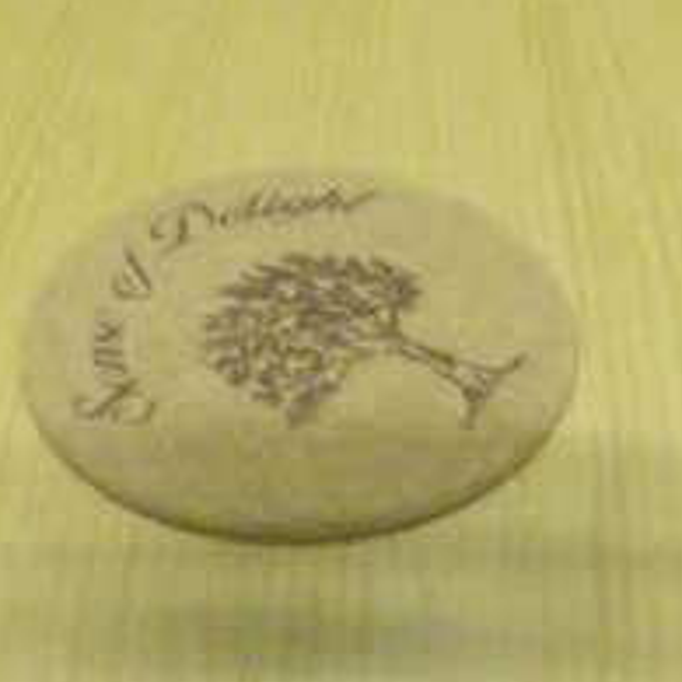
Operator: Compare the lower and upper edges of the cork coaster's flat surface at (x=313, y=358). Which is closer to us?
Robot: lower
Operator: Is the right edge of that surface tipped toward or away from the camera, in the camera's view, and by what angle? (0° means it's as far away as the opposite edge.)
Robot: 3 degrees toward
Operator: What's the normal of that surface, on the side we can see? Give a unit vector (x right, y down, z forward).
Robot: x=-0.01, y=-0.64, z=-0.77
